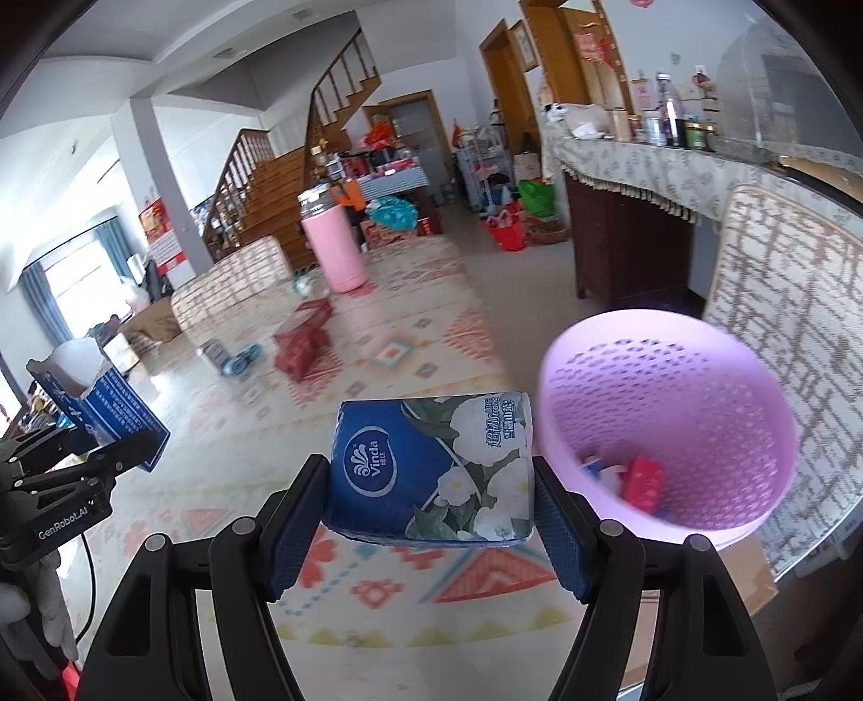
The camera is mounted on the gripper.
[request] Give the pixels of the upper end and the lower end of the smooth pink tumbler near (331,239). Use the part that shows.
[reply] (312,188) and (352,290)
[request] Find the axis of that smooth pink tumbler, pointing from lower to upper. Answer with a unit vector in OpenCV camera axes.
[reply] [-0.27, -0.82, -0.51]
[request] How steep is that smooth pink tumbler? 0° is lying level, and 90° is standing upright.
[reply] 88°
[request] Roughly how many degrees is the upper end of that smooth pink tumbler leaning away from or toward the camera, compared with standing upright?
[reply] away from the camera by 2°
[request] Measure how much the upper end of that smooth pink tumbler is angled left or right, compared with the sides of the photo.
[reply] left by 21°
